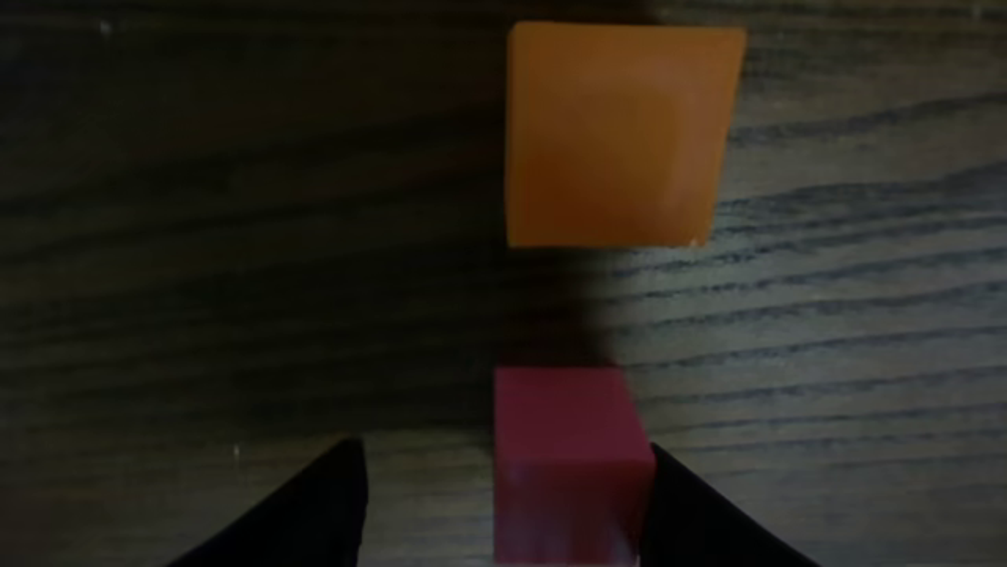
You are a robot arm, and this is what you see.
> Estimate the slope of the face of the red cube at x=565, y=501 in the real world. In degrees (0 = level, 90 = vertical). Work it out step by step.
Normal (right, down, forward): x=0.04, y=0.30, z=-0.95
Up: x=0.03, y=0.41, z=-0.91
Result: 7 deg
